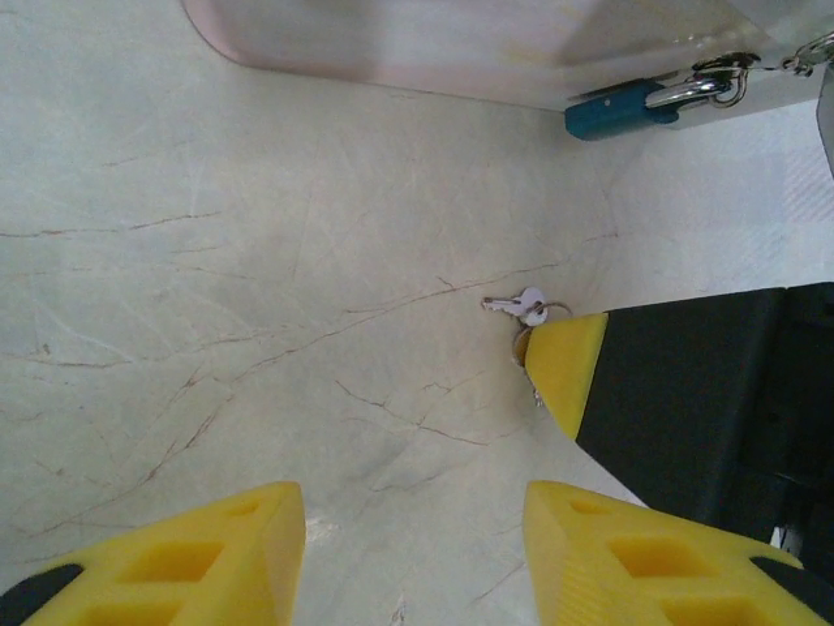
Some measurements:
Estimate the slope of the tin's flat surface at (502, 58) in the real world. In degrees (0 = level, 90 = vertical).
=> 87°
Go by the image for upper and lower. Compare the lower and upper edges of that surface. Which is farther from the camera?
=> lower
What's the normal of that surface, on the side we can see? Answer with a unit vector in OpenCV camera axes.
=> x=0.06, y=0.99, z=0.16
